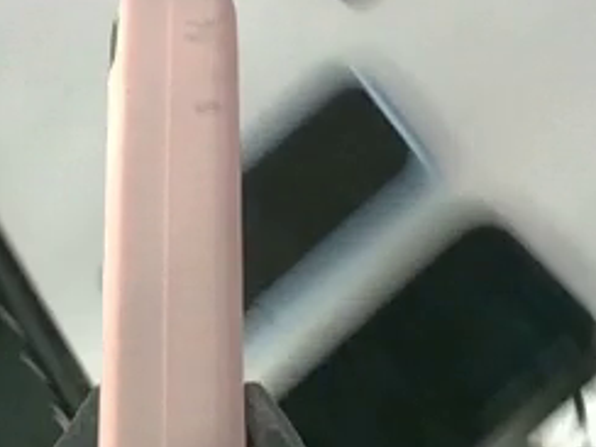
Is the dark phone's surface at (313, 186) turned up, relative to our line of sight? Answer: yes
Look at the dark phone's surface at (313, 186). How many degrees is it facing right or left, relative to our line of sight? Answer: 30 deg left
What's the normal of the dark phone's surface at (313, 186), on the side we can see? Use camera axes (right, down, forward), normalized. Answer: (-0.47, -0.32, -0.82)
